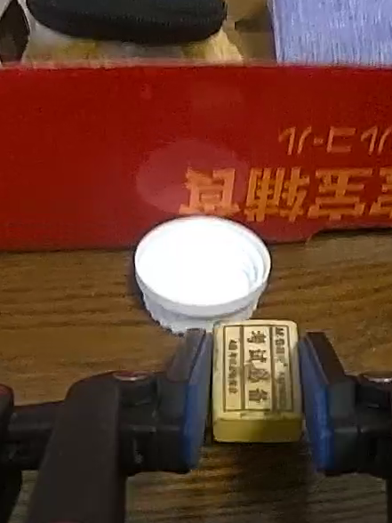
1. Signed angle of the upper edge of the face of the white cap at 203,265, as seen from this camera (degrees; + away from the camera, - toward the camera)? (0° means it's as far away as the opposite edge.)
44
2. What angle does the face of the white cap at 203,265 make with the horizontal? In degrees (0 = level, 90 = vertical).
6 degrees
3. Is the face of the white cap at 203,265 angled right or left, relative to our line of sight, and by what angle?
Right by 3 degrees
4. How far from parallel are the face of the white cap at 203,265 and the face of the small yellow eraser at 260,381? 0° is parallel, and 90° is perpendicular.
10 degrees
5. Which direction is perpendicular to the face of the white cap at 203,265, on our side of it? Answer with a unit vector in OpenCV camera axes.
[0.03, -0.70, -0.71]
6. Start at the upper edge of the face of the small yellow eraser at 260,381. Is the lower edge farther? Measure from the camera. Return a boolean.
False
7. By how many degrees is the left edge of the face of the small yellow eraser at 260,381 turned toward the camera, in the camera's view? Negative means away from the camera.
-4
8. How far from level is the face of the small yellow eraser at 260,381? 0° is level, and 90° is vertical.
7 degrees
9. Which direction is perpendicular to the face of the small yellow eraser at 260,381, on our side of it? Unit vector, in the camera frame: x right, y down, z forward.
[-0.12, -0.75, -0.65]
